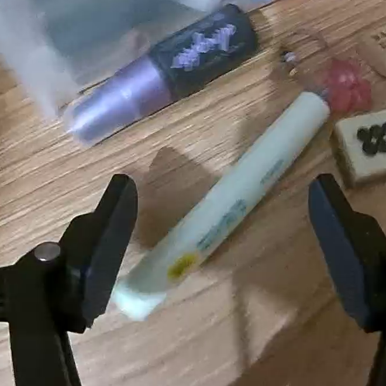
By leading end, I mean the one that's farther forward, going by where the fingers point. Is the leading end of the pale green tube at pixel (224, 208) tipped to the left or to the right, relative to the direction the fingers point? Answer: Right
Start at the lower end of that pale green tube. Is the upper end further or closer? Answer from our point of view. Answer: Further
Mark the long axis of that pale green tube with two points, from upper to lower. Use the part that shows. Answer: (322, 96) and (120, 312)
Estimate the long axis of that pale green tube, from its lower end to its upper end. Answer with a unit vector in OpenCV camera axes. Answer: x=0.69, y=-0.71, z=0.17
